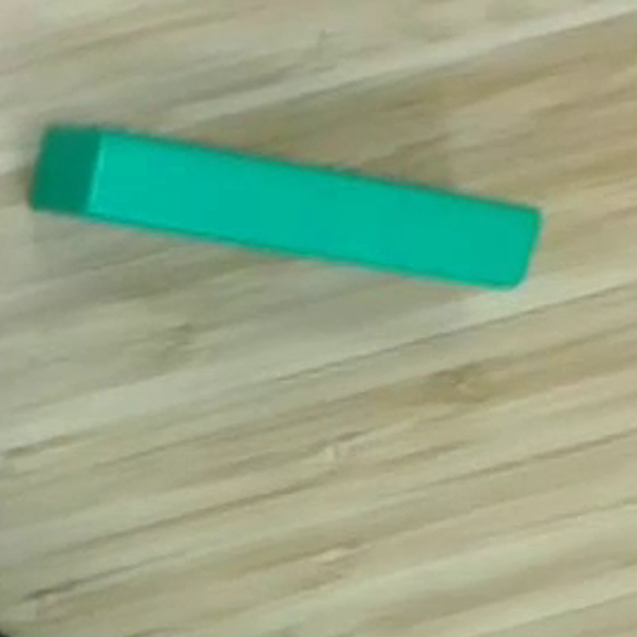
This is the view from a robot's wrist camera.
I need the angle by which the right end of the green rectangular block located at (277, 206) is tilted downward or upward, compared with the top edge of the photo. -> 10 degrees down.
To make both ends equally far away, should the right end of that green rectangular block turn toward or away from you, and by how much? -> Turn it 26 degrees toward me.
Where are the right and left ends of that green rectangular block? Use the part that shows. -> (532, 252) and (36, 163)
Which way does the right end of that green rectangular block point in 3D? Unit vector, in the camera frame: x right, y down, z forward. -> (0.86, 0.18, 0.47)
